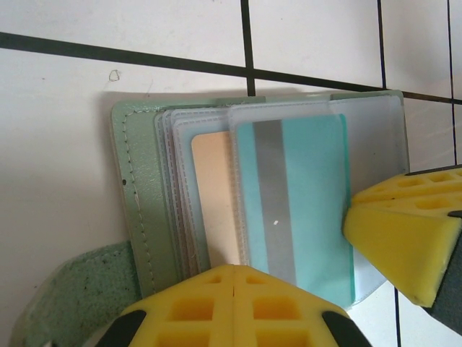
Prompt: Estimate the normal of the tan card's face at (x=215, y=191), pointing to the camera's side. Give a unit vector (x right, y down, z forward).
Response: [0.55, -0.01, -0.83]

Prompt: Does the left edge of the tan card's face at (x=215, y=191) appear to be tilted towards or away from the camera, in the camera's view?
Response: Towards the camera.

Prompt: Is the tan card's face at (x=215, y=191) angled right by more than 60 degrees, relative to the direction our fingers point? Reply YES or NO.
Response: NO

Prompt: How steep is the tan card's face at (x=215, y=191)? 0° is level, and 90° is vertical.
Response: 0 degrees.

